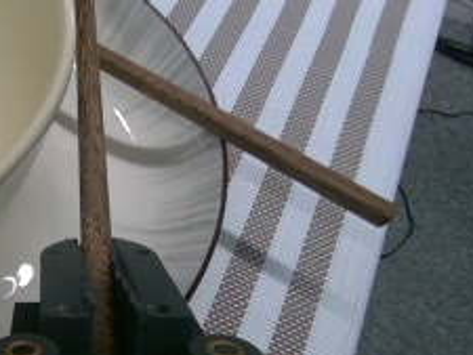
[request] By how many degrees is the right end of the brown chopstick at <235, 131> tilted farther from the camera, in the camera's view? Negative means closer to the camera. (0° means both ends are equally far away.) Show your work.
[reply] Ends: right <391, 219>; left <96, 53>
Axis, left to right (right, down, forward): [0.84, 0.53, 0.06]
Result: 1
